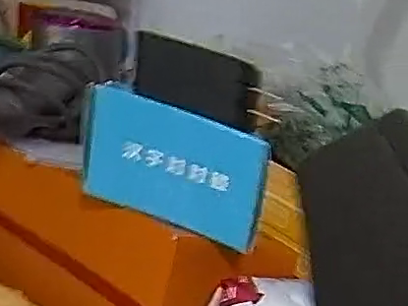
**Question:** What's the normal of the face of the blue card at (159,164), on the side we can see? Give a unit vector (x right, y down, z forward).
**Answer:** x=-0.04, y=0.05, z=-1.00

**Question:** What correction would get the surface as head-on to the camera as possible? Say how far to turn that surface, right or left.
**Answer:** Turn it 6° right.

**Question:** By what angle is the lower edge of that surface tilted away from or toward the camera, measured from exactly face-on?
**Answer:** 4° away.

